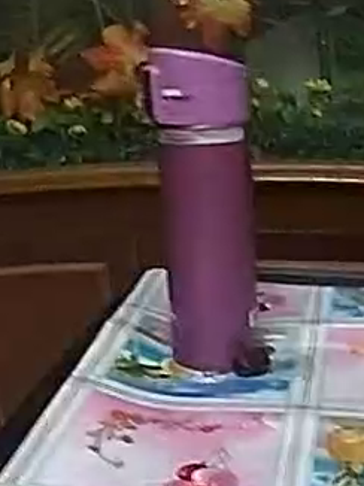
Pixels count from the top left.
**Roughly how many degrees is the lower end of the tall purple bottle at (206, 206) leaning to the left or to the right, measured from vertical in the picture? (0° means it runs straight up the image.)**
Right by 4 degrees.

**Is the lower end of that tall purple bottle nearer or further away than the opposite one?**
Further away.

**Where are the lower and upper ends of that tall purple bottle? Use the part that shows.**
(215, 369) and (194, 45)

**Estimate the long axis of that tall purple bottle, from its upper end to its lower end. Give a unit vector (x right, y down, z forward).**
(0.06, 0.96, 0.26)

